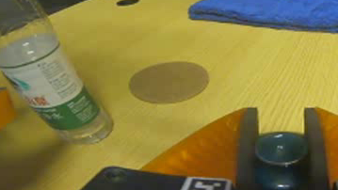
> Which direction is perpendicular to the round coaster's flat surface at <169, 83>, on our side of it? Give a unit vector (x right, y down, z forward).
[-0.19, -0.76, -0.62]
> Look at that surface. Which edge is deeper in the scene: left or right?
left
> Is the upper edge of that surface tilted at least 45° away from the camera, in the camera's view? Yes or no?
yes
